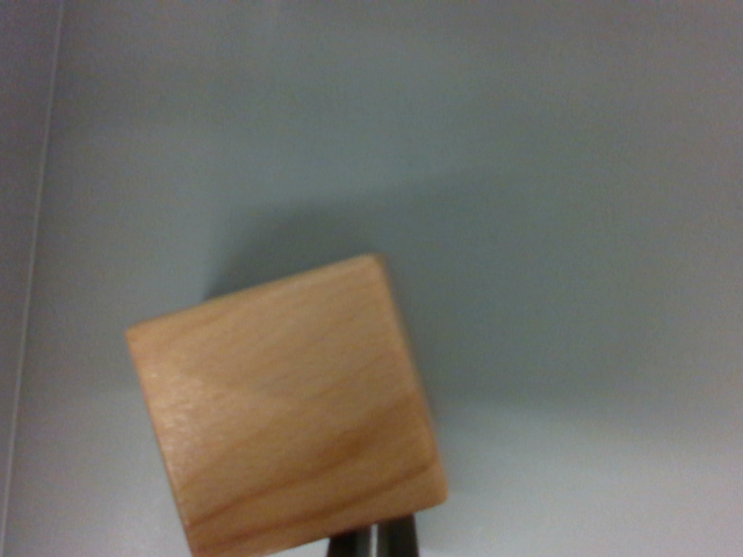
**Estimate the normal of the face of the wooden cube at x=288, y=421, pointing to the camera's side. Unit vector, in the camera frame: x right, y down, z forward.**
(-0.03, 0.06, -1.00)

